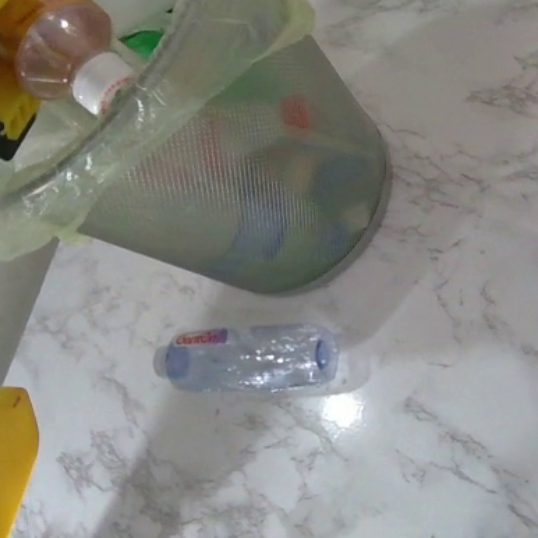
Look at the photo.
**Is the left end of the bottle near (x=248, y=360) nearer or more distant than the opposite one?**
more distant

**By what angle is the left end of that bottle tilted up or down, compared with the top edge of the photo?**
down by 3 degrees

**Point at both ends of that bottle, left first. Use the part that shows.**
(x=155, y=365) and (x=339, y=355)

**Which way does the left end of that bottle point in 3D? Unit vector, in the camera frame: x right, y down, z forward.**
(-0.85, 0.12, 0.51)

